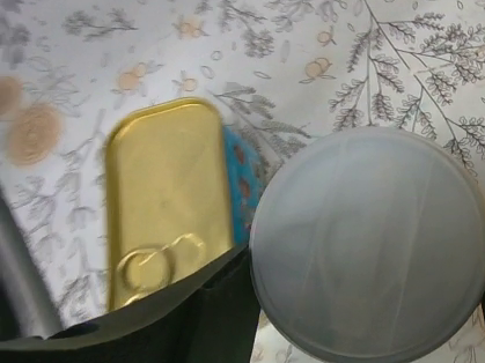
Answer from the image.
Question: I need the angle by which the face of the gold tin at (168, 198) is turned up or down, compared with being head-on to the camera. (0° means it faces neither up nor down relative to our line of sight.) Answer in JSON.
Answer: {"direction": "up", "degrees": 16}

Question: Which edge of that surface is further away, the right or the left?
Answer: The left edge

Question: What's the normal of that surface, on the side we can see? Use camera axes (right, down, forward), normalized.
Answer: (-0.43, -0.26, -0.87)

